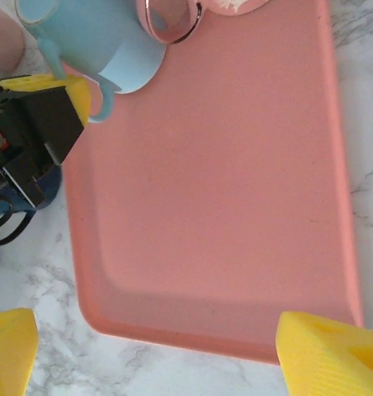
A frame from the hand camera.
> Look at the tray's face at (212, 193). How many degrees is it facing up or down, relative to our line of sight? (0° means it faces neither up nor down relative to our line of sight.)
Down by 2 degrees
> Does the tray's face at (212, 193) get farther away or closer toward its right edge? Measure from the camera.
Closer
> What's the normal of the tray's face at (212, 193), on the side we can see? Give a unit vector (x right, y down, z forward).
[-0.47, 0.05, -0.88]
